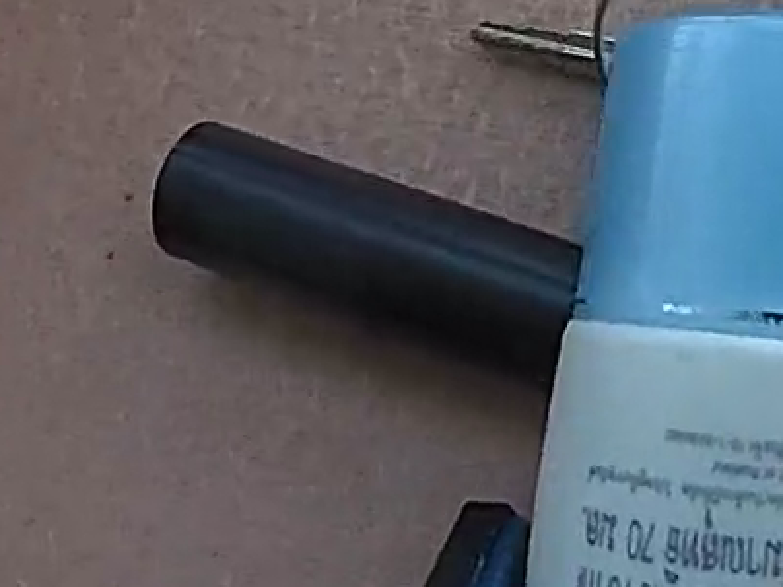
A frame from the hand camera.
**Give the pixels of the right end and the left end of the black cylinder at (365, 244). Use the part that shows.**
(570, 319) and (162, 165)

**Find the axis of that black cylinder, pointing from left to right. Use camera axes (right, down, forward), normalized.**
(0.86, 0.32, -0.39)

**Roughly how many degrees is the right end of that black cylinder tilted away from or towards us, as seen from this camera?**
26 deg towards

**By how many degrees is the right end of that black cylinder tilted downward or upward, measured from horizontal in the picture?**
21 deg down

